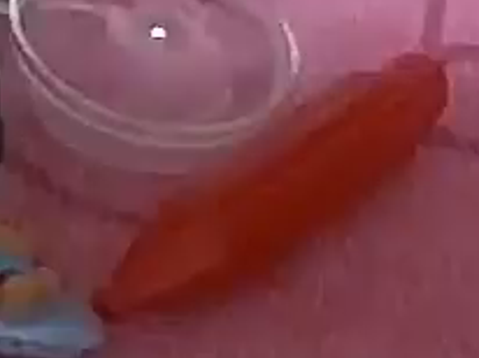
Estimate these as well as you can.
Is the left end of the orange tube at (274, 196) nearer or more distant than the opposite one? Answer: nearer
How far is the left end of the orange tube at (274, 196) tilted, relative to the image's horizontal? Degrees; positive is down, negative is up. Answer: 35
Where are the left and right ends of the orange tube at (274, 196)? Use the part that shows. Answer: (100, 316) and (447, 73)
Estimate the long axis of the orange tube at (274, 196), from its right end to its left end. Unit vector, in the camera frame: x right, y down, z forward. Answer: (-0.76, 0.52, -0.40)
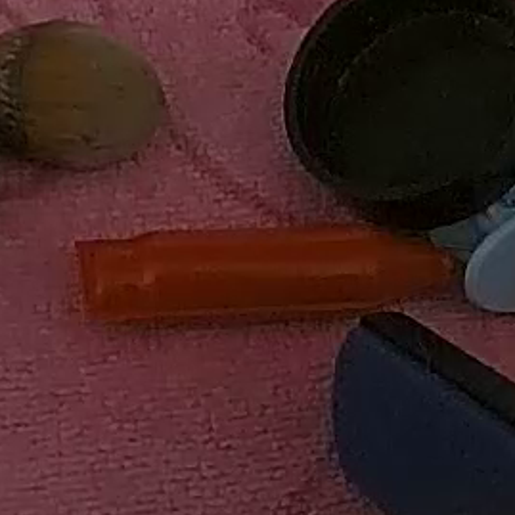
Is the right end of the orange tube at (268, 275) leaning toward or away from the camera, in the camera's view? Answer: away
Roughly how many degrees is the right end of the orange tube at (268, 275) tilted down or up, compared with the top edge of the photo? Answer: up by 2 deg
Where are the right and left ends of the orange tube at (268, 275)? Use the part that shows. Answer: (458, 267) and (77, 279)
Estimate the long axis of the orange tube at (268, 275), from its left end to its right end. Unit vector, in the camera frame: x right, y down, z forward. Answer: (0.96, -0.01, 0.28)
